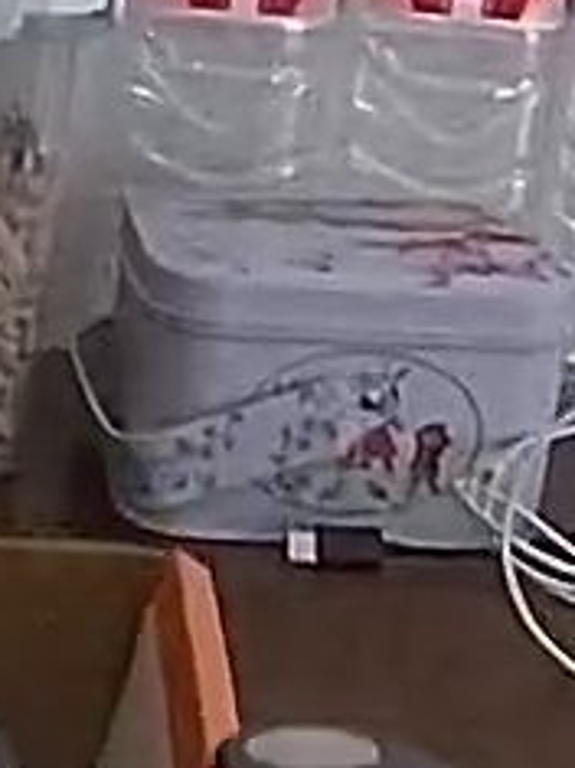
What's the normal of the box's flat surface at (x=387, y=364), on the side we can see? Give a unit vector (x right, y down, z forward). x=0.22, y=0.25, z=-0.94
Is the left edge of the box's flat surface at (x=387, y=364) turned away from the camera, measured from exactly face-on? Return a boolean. False
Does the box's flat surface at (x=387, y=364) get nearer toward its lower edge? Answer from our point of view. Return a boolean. False
